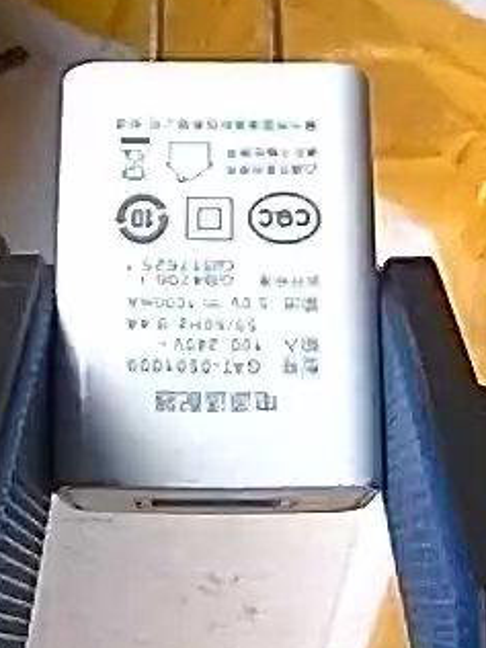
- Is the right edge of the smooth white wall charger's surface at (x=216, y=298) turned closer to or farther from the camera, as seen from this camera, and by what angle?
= Closer by 1 deg
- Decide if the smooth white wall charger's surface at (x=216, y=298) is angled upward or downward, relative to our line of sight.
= Up
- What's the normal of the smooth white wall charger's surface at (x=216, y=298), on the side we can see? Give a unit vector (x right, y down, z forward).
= [0.01, -0.17, -0.99]
